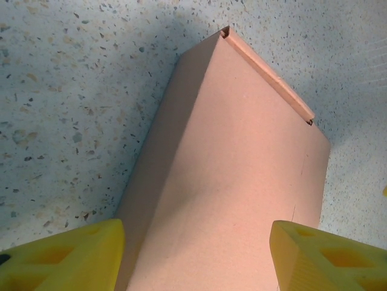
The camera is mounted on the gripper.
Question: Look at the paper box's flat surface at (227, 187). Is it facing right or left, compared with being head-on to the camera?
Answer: right

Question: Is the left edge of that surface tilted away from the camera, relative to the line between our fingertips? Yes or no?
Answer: no

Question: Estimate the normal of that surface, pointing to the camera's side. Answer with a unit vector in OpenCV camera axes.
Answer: x=0.59, y=-0.02, z=-0.80

